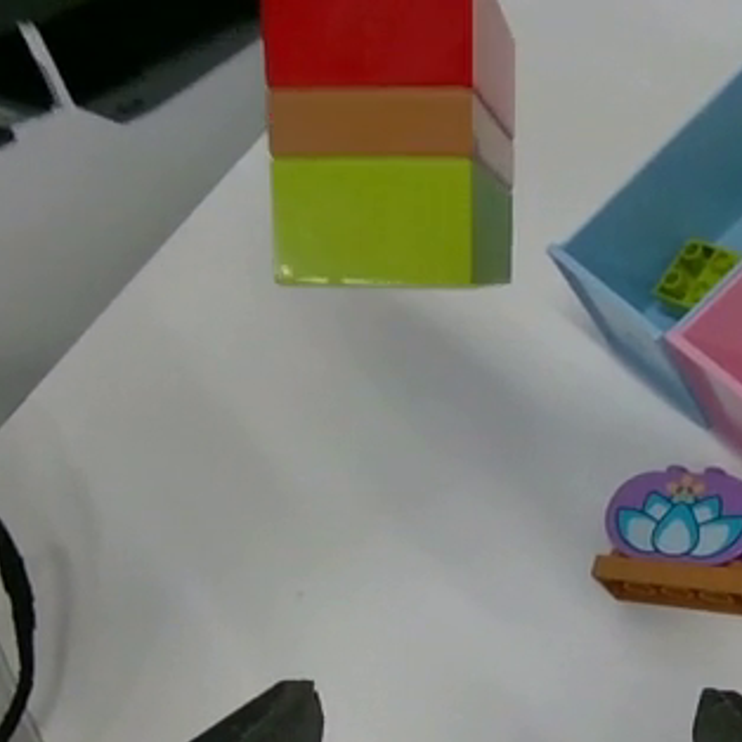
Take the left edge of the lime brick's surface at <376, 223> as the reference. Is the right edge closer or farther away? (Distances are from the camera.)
closer
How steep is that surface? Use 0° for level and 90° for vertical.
39°
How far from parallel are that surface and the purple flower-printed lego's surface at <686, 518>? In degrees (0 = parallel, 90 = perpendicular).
40°
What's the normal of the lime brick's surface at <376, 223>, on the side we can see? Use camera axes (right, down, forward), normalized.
[-0.27, 0.04, -0.96]
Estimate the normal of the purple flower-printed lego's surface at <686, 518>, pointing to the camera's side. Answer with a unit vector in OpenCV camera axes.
[-0.53, -0.52, -0.67]
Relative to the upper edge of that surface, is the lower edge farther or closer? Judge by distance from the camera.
closer
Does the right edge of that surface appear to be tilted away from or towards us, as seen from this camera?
towards
